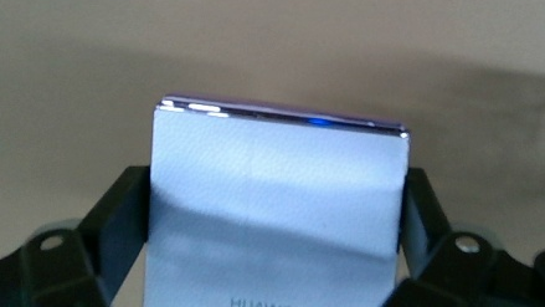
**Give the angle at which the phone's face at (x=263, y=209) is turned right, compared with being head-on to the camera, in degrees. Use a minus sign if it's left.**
-9

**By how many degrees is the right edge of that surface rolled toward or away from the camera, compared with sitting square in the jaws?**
4 degrees toward the camera.

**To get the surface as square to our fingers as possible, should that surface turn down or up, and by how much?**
Turn it 5 degrees down.

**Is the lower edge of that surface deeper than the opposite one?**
Yep.

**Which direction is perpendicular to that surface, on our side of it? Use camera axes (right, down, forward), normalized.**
(-0.13, 0.31, -0.94)

